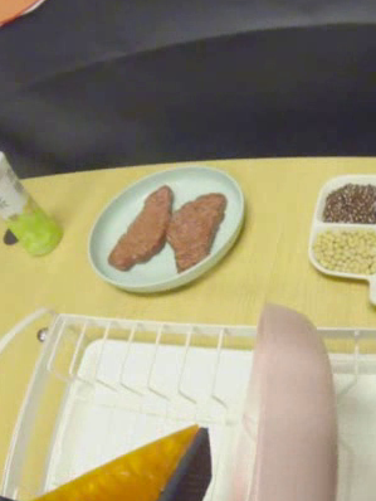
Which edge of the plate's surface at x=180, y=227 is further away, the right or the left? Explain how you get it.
Normal (right, down, forward): [-0.35, -0.65, -0.67]
Result: the left edge
